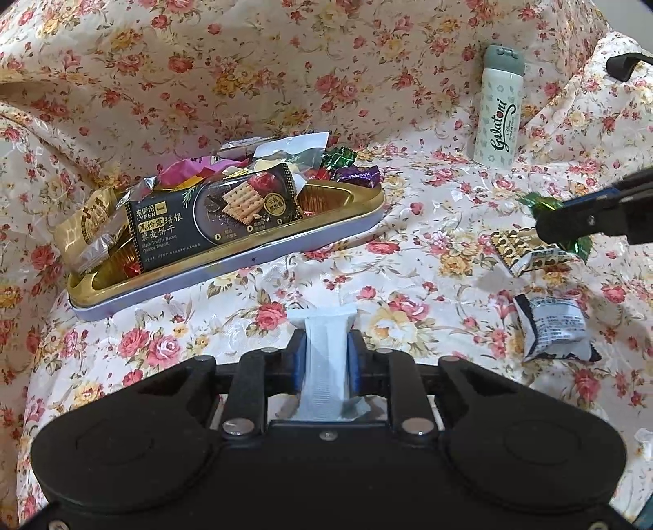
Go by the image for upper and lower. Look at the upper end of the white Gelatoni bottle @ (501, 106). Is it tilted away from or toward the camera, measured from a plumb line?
Away
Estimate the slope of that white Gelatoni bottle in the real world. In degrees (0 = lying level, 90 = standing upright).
81°
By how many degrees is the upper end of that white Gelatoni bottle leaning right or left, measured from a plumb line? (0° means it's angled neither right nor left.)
1° left
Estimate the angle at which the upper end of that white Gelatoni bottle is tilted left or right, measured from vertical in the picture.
5° right
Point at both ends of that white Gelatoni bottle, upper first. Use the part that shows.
(504, 45) and (493, 167)
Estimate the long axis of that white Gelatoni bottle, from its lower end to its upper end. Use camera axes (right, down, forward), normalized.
(-0.01, -0.84, -0.54)
